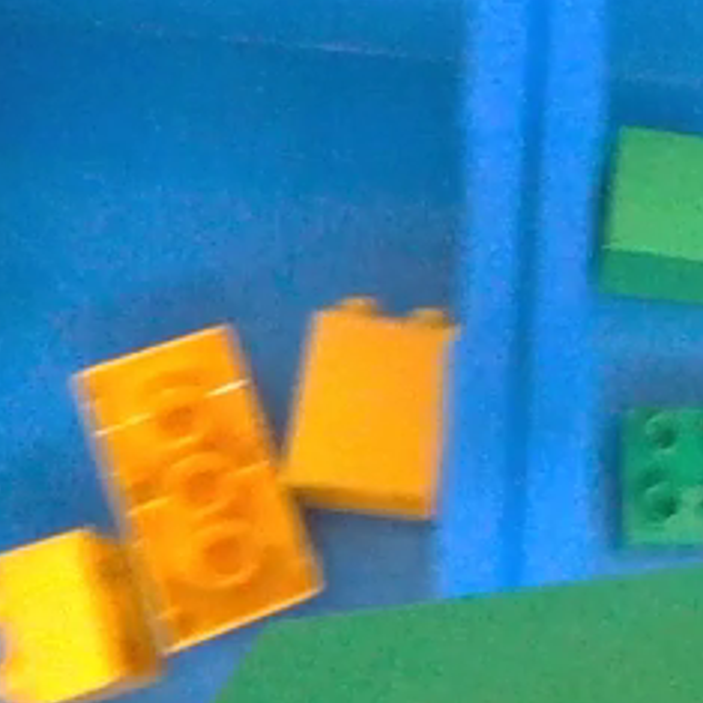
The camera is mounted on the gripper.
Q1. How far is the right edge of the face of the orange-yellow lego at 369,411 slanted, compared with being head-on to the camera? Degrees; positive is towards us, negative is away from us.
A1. 5

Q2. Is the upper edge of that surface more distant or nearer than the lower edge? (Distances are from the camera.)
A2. more distant

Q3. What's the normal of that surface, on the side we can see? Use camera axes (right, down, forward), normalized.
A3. (-0.10, -0.29, -0.95)

